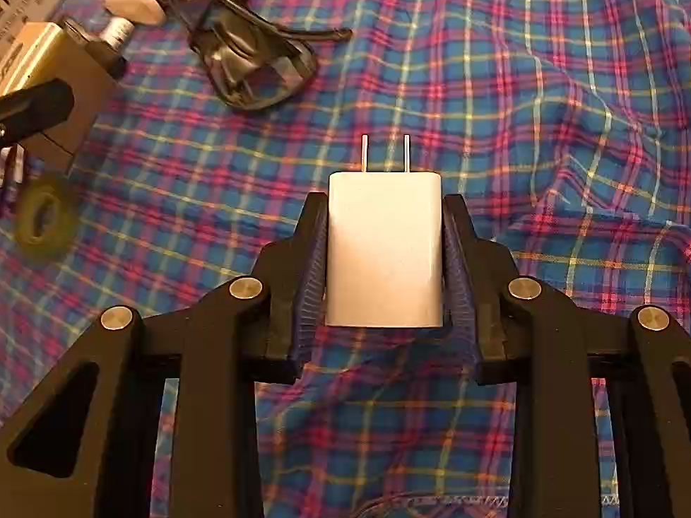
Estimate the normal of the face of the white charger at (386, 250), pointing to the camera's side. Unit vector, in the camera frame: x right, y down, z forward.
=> [-0.15, -0.05, -0.99]
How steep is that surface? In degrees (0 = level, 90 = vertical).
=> 12 deg
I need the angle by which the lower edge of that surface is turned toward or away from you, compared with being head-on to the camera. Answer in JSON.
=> {"direction": "toward", "degrees": 4}
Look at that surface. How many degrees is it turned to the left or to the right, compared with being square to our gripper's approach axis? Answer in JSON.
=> {"direction": "left", "degrees": 5}
